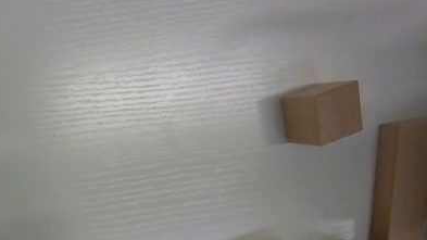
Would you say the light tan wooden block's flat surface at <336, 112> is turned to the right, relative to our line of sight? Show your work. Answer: Normal (right, down, forward): [0.45, 0.02, -0.89]
Result: yes
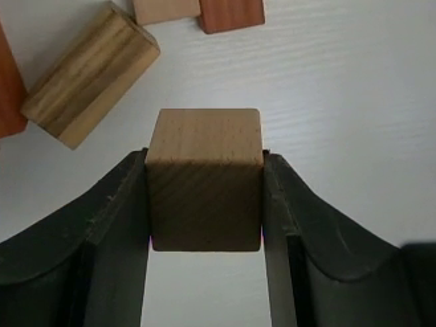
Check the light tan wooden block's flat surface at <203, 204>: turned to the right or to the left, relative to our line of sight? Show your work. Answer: Normal (right, down, forward): [-0.09, 0.52, -0.85]
Result: left
